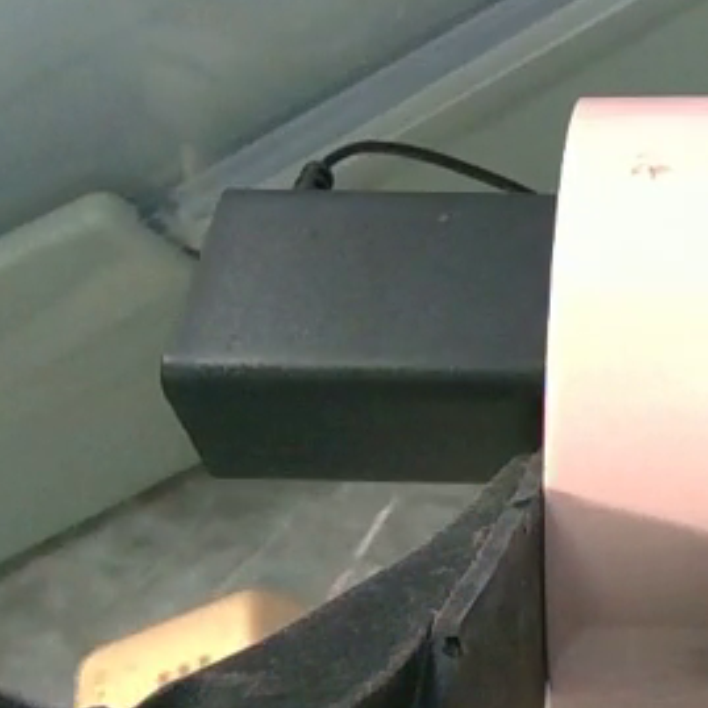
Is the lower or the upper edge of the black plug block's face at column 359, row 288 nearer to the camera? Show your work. Normal (right, down, forward): [-0.22, -0.56, -0.80]
Result: the lower edge
